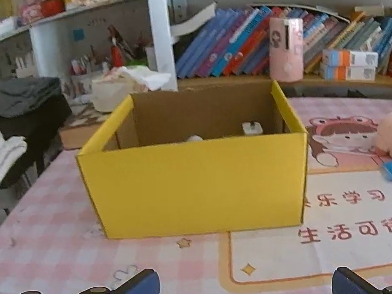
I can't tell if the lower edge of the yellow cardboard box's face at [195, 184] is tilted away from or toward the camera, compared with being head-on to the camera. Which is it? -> away
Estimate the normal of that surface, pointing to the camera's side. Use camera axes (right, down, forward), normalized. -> [-0.07, 0.45, -0.89]
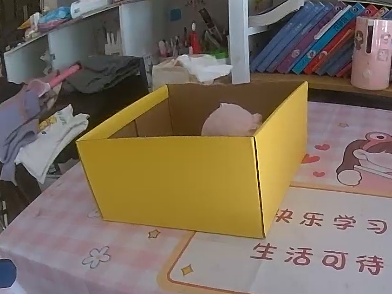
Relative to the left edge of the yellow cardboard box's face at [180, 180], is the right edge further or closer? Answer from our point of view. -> closer
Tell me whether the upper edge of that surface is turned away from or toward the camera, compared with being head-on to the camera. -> toward
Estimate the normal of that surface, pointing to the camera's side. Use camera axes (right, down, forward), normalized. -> [-0.45, 0.43, -0.78]
